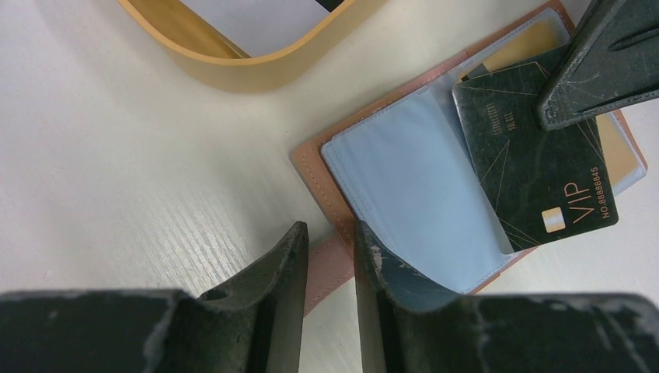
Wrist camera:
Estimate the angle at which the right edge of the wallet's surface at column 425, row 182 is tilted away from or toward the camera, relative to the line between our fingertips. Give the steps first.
Normal (right, down, forward): [0.11, 0.03, -0.99]
Line between the fingertips: [1.00, -0.01, -0.01]
Result: Away from the camera by 7 degrees
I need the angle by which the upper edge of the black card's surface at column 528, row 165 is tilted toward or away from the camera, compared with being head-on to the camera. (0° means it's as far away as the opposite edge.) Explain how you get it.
Normal (right, down, forward): [-0.17, 0.14, -0.97]
Result: Toward the camera by 5 degrees
